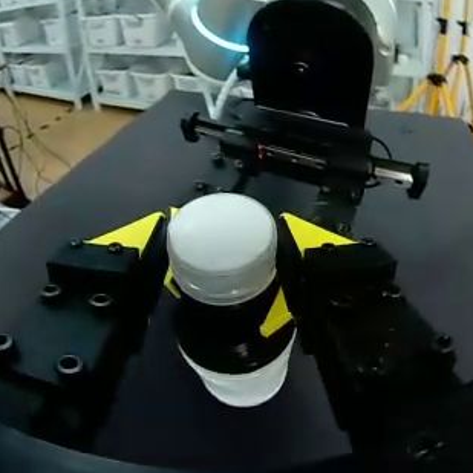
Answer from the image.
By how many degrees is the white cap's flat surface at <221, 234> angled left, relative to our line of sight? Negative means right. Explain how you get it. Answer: Normal (right, down, forward): (0.00, -0.58, -0.81)
Result: 2
